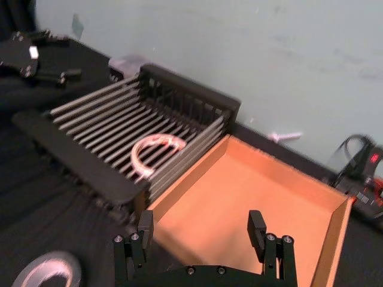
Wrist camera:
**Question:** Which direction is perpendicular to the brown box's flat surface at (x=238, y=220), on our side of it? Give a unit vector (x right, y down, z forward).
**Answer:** [0.09, -0.76, -0.65]

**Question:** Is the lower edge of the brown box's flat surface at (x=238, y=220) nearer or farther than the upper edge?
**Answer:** nearer

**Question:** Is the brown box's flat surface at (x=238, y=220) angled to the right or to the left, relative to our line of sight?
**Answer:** to the right

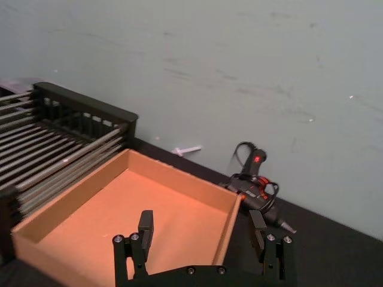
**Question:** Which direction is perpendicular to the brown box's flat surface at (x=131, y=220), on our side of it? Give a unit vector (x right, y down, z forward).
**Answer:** [0.21, -0.86, -0.47]

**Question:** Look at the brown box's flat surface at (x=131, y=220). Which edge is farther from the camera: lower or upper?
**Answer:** the upper edge

